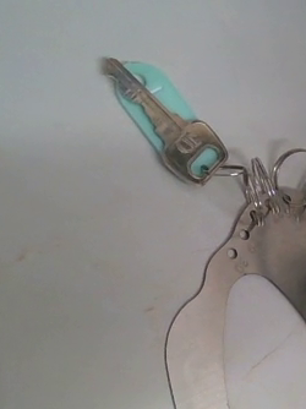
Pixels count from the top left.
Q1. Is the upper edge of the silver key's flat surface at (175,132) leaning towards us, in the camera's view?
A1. no

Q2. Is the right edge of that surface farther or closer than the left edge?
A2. farther

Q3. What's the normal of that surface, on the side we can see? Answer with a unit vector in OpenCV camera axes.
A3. x=0.33, y=-0.30, z=-0.89

